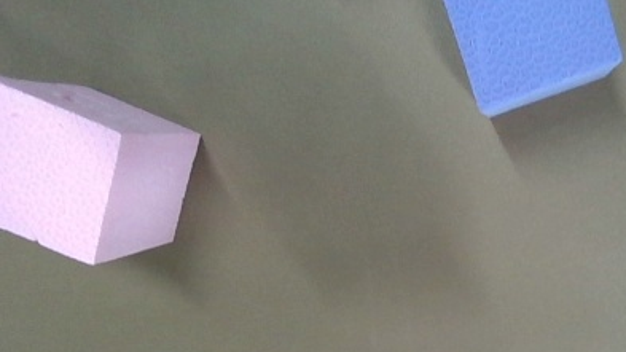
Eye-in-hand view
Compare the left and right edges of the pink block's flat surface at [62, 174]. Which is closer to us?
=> The right edge
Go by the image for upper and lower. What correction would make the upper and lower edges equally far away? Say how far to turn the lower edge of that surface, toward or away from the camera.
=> Turn it toward the camera by 6°
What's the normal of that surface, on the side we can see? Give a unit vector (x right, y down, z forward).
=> [-0.32, 0.05, -0.95]
